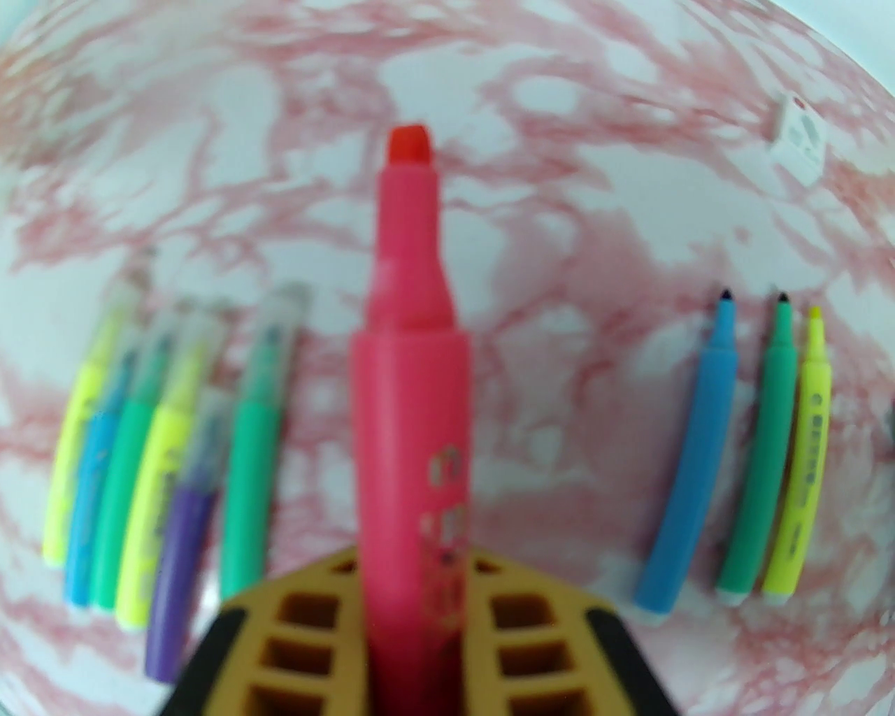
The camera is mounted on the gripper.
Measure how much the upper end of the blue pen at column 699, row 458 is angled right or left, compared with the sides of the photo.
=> 15 degrees right
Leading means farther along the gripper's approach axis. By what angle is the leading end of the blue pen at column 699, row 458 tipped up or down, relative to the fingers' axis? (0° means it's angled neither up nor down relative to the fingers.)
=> 51 degrees up
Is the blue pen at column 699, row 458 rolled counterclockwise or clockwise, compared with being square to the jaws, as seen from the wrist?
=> clockwise
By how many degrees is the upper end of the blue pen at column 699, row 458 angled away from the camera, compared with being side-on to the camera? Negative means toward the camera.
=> 7
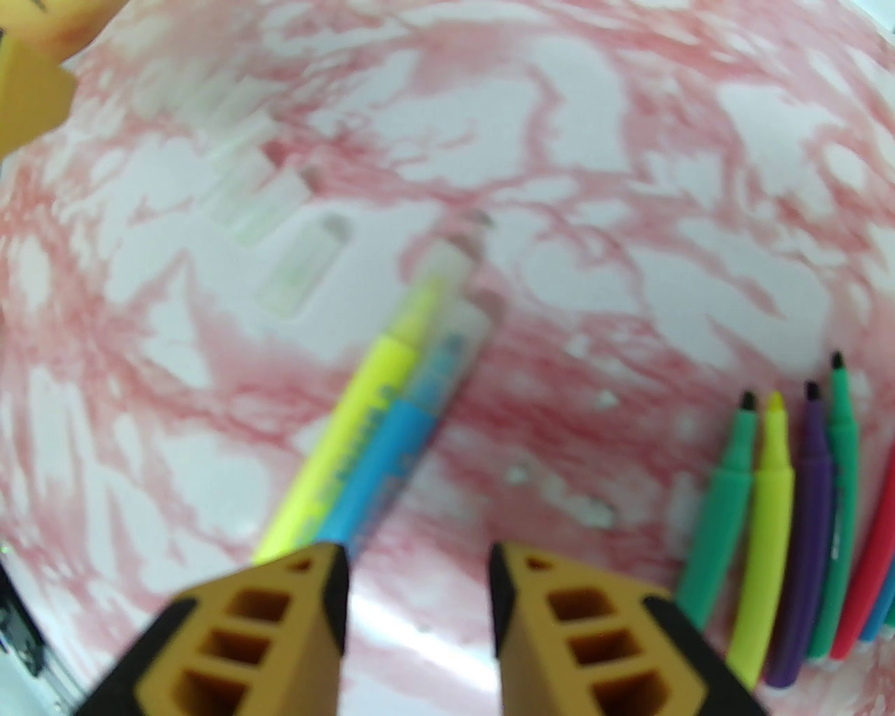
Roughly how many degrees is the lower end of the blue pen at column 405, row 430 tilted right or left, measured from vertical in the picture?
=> 31 degrees left
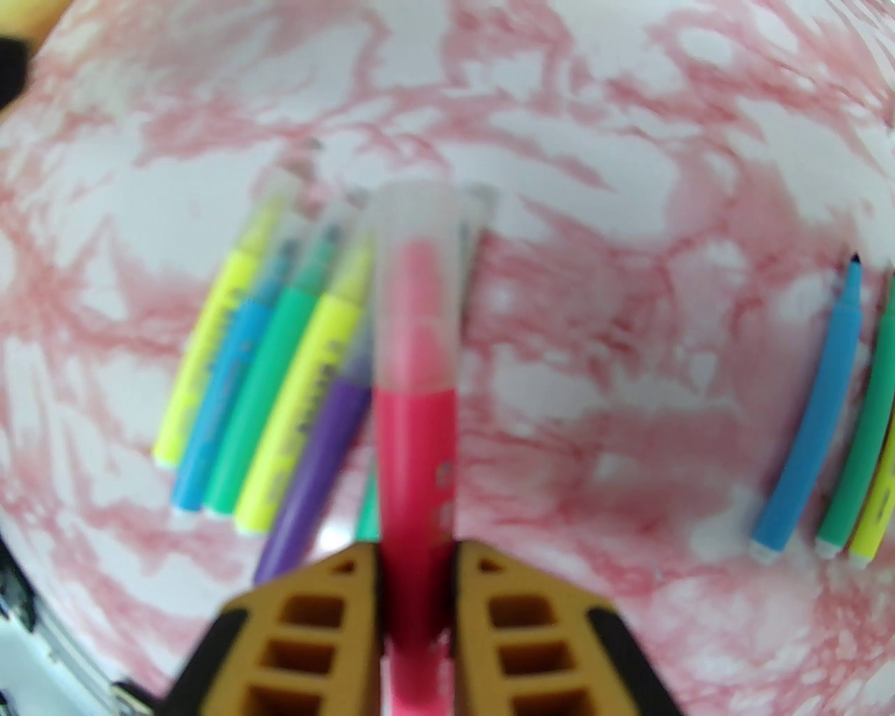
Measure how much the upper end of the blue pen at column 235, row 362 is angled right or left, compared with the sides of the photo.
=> 22 degrees right
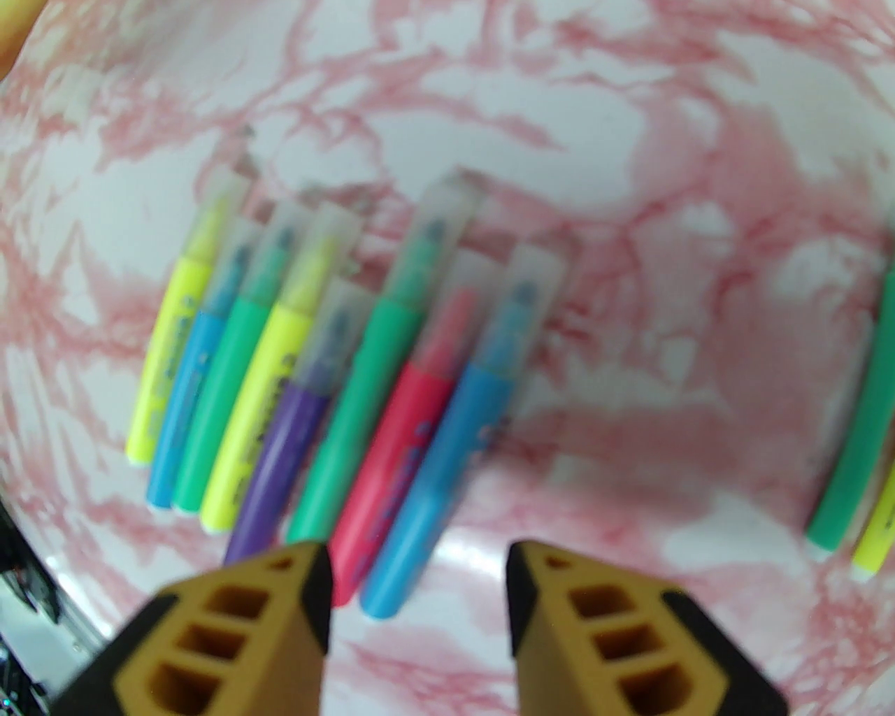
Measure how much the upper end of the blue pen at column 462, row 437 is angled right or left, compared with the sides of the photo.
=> 26 degrees right
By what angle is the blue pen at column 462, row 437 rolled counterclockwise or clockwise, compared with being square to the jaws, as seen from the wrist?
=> 25 degrees clockwise
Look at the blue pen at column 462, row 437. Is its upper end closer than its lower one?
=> yes
